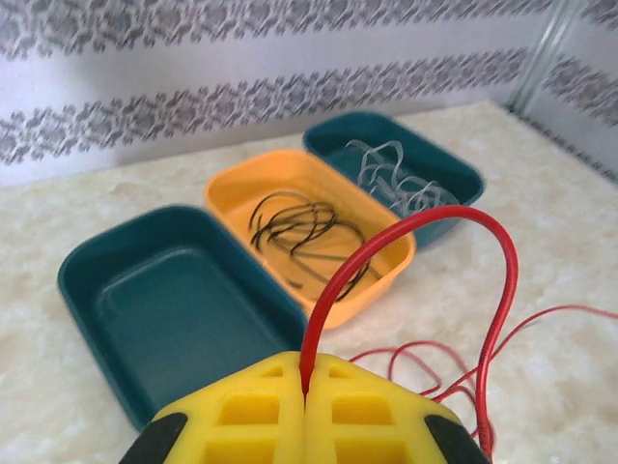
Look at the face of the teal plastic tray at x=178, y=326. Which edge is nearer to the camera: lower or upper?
the lower edge
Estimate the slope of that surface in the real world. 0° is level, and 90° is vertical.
1 degree
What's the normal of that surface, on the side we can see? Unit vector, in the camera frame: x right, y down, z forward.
(0.07, -0.68, -0.73)
